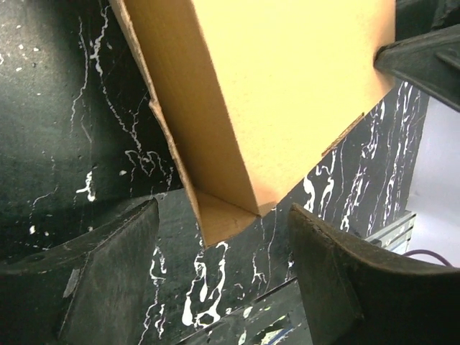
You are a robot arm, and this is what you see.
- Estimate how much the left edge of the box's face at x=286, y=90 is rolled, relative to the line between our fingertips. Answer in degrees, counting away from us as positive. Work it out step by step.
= Normal (right, down, forward): (0.67, 0.20, -0.71)
Line between the fingertips: (1.00, 0.00, 0.01)
Result: -42
